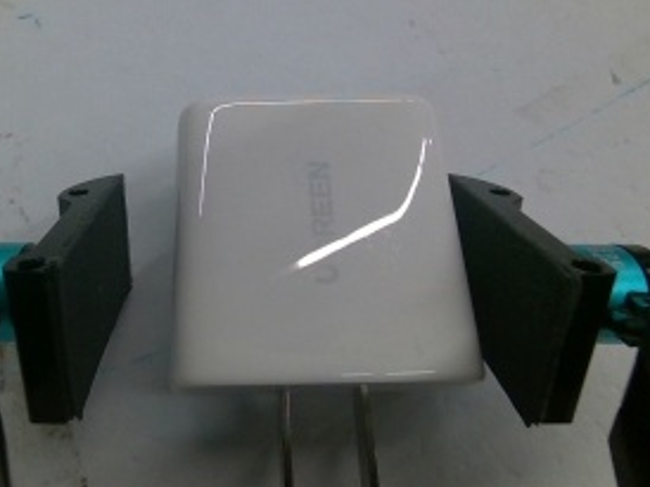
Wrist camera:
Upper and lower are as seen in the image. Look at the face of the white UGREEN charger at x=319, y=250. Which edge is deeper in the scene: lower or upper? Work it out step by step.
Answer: Normal (right, down, forward): [0.18, -0.29, -0.94]
Result: Upper
